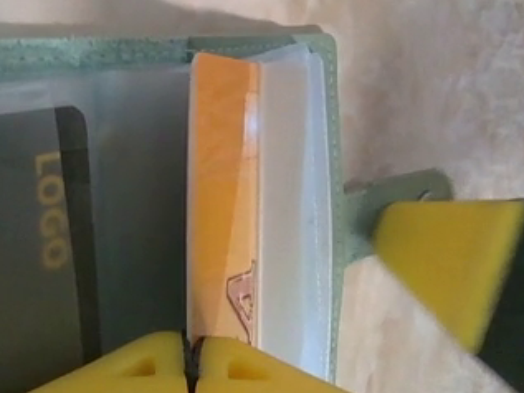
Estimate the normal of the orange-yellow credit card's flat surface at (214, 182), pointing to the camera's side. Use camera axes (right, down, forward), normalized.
[0.71, -0.03, -0.70]

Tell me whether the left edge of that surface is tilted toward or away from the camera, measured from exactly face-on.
Toward the camera.

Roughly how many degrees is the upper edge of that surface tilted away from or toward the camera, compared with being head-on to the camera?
Away from the camera by 3°.

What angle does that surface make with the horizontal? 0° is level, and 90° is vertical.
15°.

